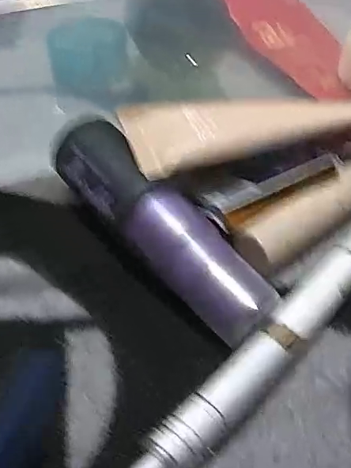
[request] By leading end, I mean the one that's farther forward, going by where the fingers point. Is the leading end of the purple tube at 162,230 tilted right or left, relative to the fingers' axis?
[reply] left
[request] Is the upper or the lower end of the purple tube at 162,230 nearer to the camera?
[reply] lower
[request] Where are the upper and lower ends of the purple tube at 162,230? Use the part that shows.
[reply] 68,133 and 259,325
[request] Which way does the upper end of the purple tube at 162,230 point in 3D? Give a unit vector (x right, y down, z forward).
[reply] [-0.66, -0.65, 0.37]
